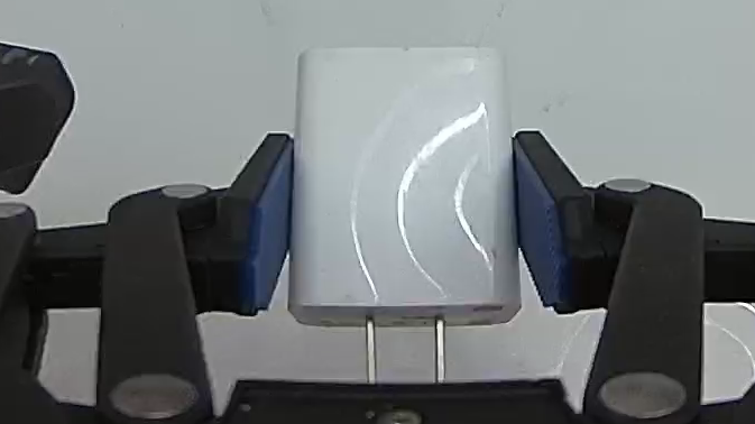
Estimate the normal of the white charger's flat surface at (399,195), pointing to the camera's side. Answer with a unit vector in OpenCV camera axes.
[-0.02, -0.31, -0.95]
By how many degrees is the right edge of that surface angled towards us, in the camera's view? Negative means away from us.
0
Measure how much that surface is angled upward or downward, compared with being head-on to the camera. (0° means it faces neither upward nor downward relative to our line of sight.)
19° up
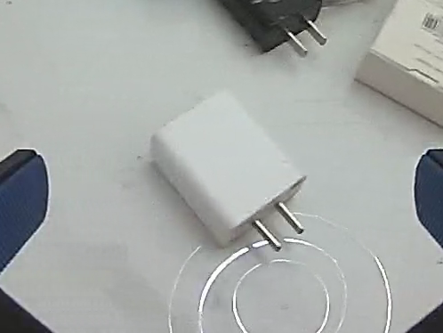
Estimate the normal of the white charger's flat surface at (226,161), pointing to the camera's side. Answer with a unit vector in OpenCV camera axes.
[0.12, -0.41, -0.91]
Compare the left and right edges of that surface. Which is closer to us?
left
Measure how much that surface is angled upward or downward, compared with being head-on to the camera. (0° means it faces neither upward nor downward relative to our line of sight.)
25° up
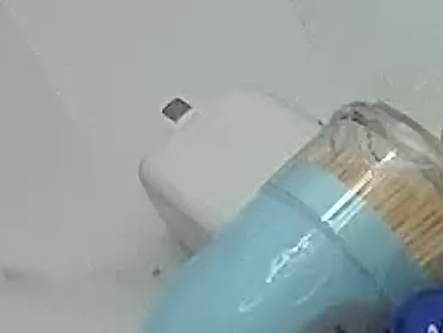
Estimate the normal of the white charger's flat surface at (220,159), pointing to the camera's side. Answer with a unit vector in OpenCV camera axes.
[-0.35, -0.61, -0.71]
